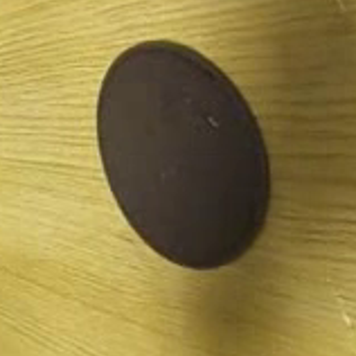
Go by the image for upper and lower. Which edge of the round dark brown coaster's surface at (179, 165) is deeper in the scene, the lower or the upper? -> the lower edge
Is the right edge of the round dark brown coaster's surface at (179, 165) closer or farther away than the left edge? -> closer
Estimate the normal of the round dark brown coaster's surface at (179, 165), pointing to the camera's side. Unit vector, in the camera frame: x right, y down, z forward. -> (-0.66, 0.29, -0.69)
